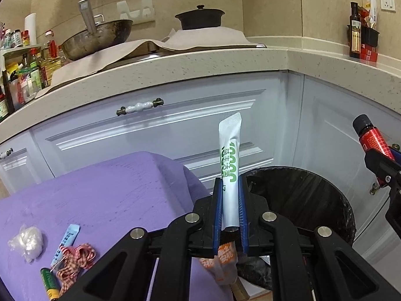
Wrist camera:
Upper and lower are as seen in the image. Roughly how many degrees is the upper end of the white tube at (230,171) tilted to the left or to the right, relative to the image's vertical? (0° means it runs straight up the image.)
1 deg left
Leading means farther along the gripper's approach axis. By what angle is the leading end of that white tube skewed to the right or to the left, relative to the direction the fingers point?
1 deg left
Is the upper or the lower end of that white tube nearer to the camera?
lower
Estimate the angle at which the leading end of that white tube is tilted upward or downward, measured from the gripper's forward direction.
35 deg up
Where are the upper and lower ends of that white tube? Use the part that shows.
(229,112) and (231,230)
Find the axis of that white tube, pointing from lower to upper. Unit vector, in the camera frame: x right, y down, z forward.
(0.09, -0.81, 0.58)
